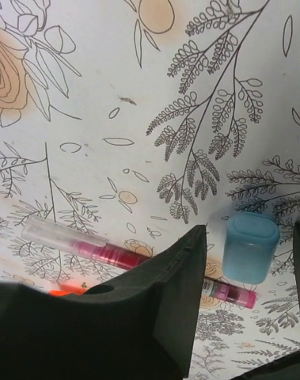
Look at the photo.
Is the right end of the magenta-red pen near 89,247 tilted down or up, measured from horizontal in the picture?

down

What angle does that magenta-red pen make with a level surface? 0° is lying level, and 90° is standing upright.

3 degrees

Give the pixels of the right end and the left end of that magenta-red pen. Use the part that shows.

146,265 and 24,226

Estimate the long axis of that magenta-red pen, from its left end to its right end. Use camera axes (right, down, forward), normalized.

(0.93, 0.37, -0.05)

